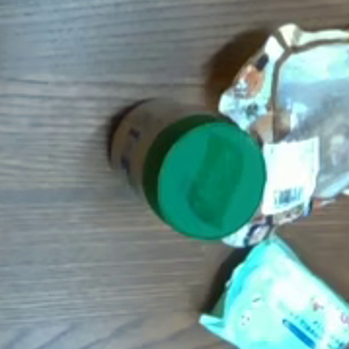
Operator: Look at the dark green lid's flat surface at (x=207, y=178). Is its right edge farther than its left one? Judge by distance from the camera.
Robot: Yes
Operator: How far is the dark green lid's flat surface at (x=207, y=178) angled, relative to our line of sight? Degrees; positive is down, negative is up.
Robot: 15
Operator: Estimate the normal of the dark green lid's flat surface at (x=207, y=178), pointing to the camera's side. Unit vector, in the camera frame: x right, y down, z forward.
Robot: x=0.34, y=0.23, z=-0.91
